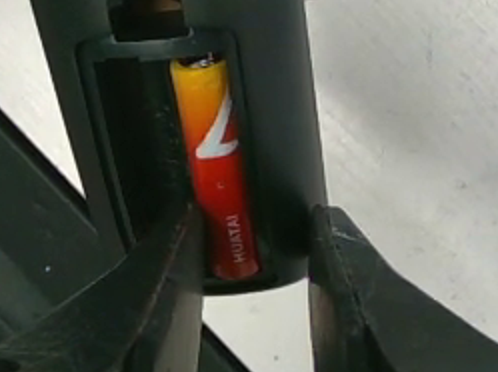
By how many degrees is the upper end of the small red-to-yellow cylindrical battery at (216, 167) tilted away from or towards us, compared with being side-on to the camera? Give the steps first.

Ends: upper (193, 57); lower (240, 279)
Axis, lower to upper (right, down, forward): (-0.17, -0.86, -0.49)
Result: 28 deg towards

